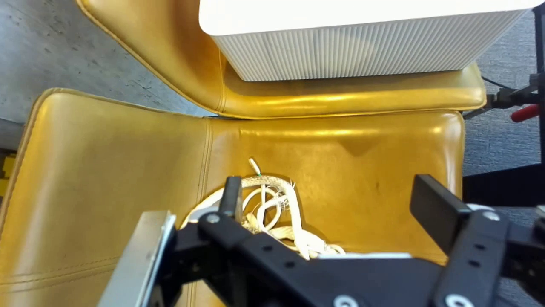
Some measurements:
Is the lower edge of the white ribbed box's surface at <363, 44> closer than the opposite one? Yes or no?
No
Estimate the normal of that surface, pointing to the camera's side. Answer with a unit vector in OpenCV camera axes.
[-0.02, 0.98, -0.18]
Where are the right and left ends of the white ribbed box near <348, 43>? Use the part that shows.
<533, 39> and <201, 46>
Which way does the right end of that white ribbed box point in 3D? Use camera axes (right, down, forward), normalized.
[0.99, 0.01, -0.10]
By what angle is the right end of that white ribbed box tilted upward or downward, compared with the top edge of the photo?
1 degree upward
